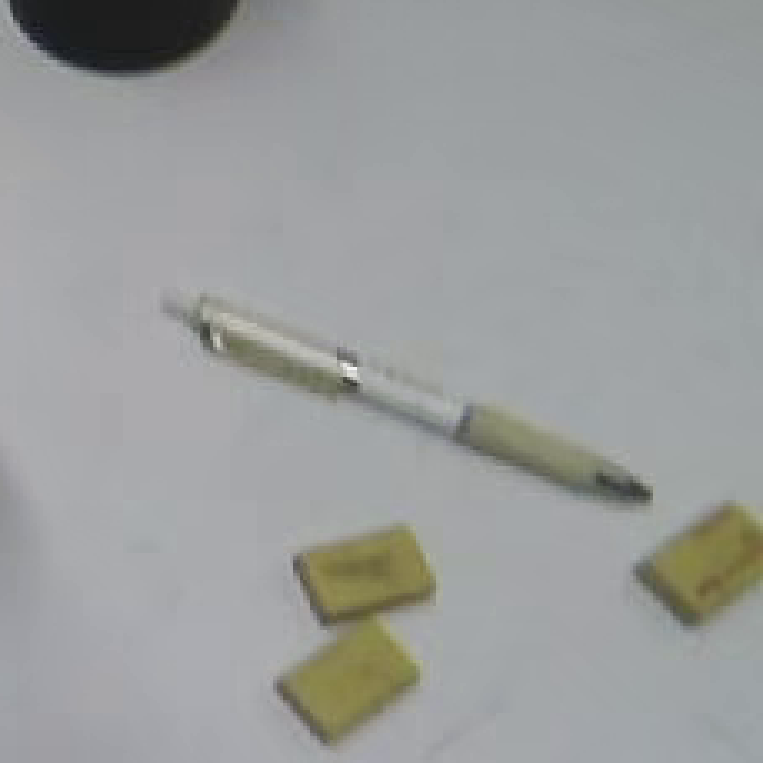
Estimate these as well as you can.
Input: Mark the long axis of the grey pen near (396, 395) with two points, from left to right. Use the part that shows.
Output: (166, 304) and (651, 495)
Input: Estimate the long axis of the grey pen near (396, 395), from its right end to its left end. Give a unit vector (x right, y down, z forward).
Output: (-0.92, -0.40, 0.00)
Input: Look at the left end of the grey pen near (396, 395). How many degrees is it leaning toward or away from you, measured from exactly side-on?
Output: 1° toward me
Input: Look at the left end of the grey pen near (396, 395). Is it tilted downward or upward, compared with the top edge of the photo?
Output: upward
